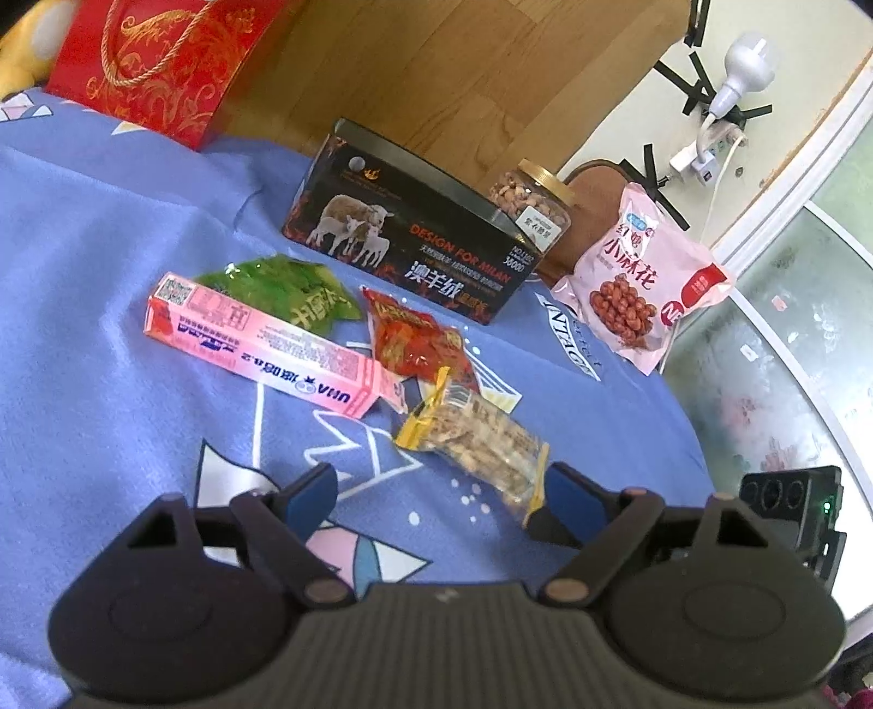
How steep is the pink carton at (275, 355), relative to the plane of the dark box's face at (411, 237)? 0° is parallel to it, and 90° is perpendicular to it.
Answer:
4 deg
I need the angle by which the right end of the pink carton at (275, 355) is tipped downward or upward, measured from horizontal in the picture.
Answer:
downward by 23 deg
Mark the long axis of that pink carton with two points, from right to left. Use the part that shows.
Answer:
(407, 408) and (148, 299)
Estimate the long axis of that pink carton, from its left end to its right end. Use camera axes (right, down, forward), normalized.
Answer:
[0.80, 0.39, 0.45]
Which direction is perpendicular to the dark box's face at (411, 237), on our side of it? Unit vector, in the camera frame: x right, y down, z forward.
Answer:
[0.20, 0.64, -0.74]
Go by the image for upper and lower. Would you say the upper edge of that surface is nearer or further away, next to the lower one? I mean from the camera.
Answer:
nearer
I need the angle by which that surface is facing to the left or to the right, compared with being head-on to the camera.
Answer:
to the right by 9 deg
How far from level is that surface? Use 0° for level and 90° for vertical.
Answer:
85 deg
